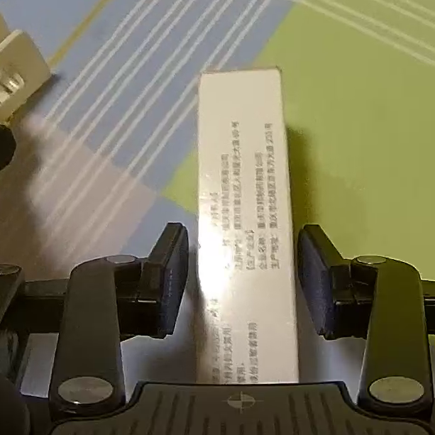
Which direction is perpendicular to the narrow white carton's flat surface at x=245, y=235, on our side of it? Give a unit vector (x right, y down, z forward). x=-0.11, y=-0.26, z=-0.96
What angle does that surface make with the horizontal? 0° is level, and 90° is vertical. 2 degrees
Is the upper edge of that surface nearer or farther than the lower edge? farther
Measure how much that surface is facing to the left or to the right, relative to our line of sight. to the left by 4 degrees
